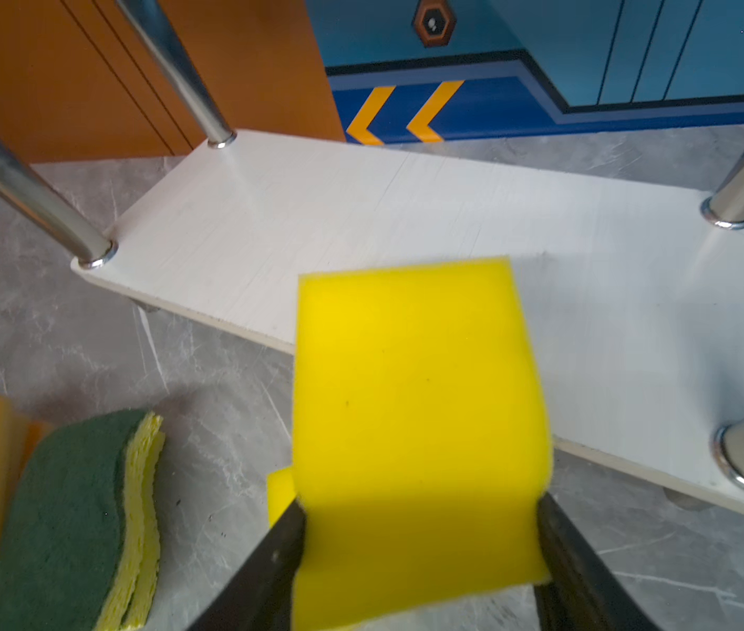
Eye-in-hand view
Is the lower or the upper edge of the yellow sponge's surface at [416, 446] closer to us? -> lower
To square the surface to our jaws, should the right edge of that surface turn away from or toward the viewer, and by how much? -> turn it 2 degrees toward the viewer
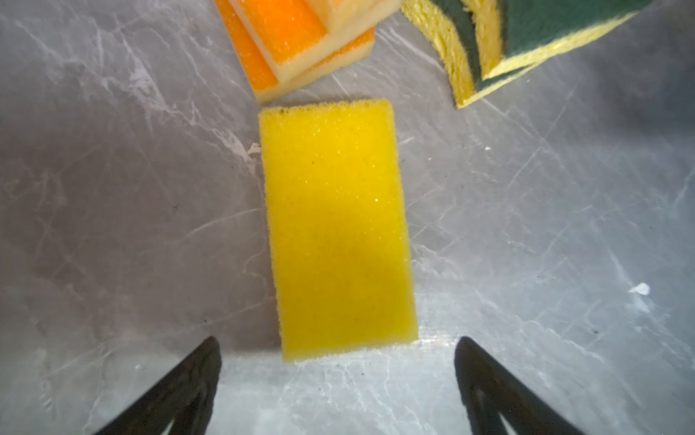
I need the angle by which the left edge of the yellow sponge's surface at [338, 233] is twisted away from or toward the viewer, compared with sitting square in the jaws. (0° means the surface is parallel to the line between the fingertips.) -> 4 degrees toward
